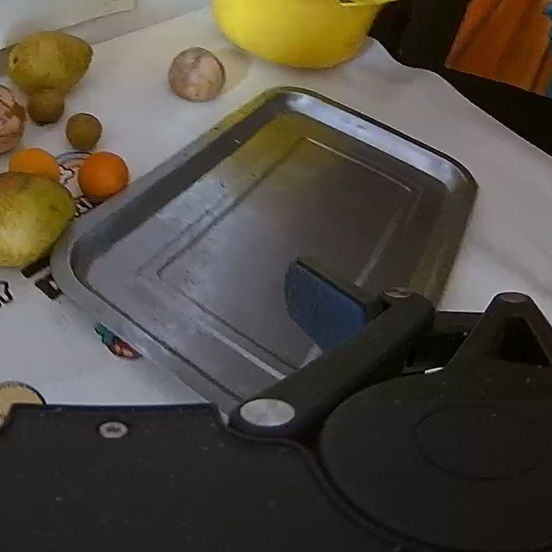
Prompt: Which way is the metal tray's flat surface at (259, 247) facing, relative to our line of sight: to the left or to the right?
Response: to the right

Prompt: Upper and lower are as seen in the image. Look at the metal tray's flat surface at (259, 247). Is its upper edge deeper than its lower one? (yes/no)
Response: yes

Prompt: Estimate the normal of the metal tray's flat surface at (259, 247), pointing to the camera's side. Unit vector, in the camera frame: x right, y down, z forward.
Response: [0.26, -0.62, -0.74]

